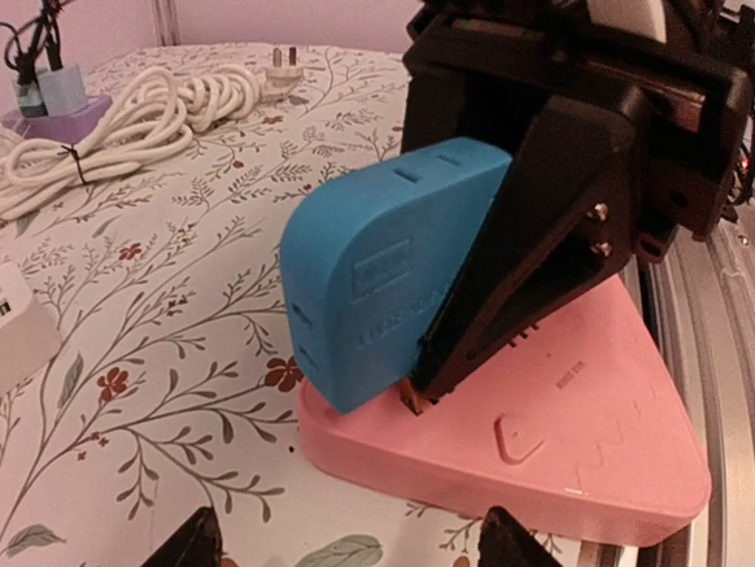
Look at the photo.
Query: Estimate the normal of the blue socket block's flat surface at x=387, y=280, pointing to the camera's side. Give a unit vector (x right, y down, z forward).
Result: x=0.62, y=0.50, z=-0.60
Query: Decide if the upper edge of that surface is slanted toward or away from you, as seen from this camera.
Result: toward
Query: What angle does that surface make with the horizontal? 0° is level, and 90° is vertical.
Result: 86 degrees
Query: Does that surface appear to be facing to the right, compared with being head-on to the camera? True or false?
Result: true
